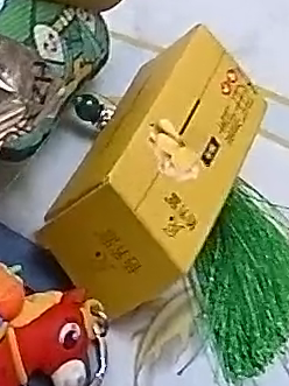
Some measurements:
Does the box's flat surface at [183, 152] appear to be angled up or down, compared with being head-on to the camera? up
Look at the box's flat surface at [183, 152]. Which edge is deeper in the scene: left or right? right
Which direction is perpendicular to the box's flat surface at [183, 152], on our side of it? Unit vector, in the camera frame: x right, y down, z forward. (0.61, -0.35, -0.71)
